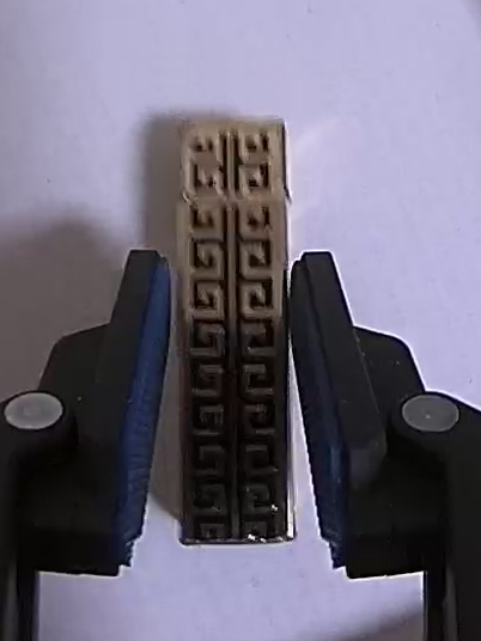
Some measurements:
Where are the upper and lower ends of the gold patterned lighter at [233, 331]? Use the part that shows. [226, 117] and [240, 543]
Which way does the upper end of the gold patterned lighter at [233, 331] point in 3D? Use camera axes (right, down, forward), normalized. x=-0.03, y=-1.00, z=0.06
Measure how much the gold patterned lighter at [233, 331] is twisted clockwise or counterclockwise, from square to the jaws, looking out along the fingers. 2 deg counterclockwise
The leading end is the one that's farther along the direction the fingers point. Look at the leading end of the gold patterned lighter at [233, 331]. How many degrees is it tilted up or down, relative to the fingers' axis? 53 deg up
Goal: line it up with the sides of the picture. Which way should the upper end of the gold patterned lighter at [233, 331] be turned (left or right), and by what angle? turn it 2 deg right
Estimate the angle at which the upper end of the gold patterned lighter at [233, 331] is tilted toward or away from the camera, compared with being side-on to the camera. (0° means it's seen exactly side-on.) 3 deg away from the camera
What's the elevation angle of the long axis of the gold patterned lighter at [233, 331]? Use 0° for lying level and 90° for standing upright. 2 deg
